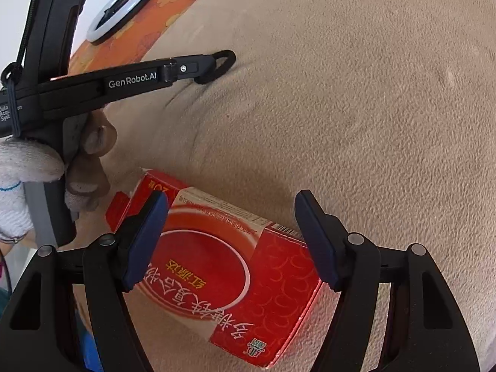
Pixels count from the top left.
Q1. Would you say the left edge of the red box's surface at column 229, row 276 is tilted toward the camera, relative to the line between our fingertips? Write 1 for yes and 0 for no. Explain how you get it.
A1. Normal (right, down, forward): [-0.29, -0.22, -0.93]
Line between the fingertips: [1.00, -0.01, 0.07]
Result: 0

